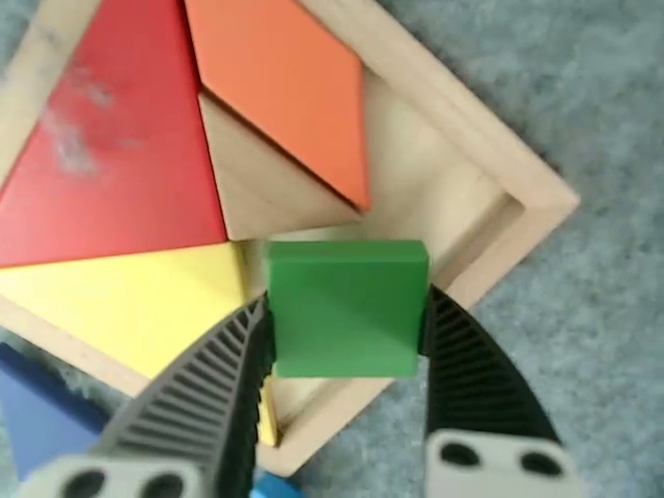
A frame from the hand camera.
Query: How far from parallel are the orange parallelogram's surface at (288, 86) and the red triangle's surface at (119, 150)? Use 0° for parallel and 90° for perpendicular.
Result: 1°
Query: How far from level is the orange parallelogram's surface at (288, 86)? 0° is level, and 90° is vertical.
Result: 4°
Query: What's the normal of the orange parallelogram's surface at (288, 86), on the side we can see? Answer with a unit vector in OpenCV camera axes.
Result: x=0.01, y=0.40, z=-0.92
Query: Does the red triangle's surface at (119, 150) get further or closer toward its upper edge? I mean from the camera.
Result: closer
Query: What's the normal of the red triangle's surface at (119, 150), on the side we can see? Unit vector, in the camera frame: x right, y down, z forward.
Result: x=0.00, y=0.39, z=-0.92
